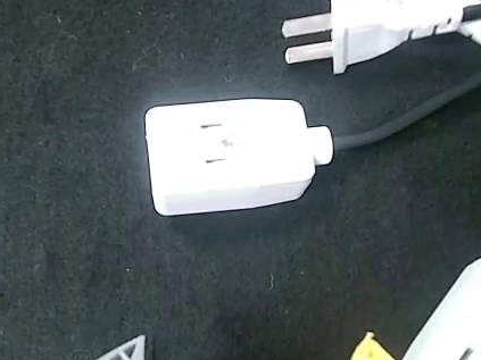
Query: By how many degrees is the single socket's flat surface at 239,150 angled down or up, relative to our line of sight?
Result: up by 27°
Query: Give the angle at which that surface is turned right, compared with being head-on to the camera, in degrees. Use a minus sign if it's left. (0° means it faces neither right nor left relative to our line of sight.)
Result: 10
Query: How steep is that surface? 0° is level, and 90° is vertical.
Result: 11°
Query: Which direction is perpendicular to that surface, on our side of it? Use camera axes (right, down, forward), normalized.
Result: [0.15, -0.40, -0.91]
